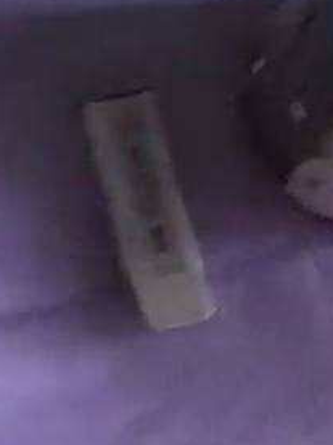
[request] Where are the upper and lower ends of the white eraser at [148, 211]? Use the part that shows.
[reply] [112, 95] and [186, 325]
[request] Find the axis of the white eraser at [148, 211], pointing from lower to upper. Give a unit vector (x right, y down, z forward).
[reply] (-0.29, -0.95, 0.09)
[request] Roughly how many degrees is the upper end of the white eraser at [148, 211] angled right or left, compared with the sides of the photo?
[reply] 18 degrees left
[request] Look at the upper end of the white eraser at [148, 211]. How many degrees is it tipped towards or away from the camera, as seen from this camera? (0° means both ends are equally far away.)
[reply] 6 degrees away
